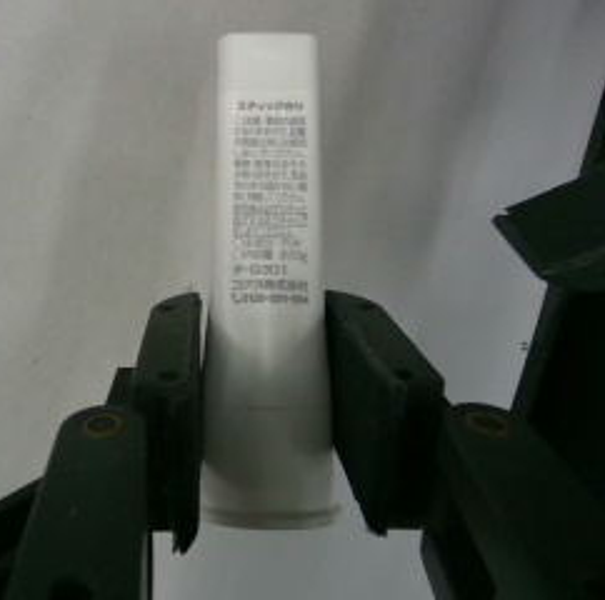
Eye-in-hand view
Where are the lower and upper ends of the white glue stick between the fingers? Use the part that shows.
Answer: (260, 529) and (274, 33)
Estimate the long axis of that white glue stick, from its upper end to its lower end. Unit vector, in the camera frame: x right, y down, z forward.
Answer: x=-0.02, y=0.99, z=-0.15
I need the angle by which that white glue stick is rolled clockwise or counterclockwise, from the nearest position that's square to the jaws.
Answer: 3 degrees CW
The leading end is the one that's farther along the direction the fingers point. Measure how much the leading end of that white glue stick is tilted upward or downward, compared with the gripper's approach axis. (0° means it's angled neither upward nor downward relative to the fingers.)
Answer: 64 degrees up
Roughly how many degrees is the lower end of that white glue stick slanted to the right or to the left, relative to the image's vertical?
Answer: 2 degrees left
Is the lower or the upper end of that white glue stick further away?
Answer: Upper
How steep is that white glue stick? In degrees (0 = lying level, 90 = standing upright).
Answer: 7 degrees
